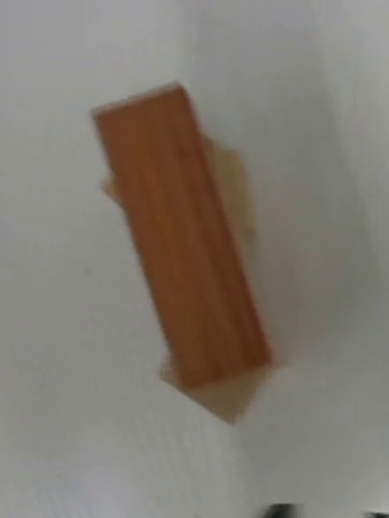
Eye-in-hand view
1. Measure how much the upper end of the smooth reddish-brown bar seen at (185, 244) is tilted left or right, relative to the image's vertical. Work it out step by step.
Ends: upper (137, 94); lower (227, 378)
Result: left by 18°
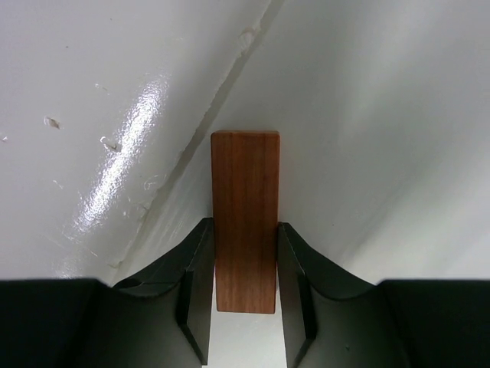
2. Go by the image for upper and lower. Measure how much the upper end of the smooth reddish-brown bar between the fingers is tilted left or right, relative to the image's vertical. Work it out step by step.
Ends: upper (246, 131); lower (246, 313)
Result: 0°
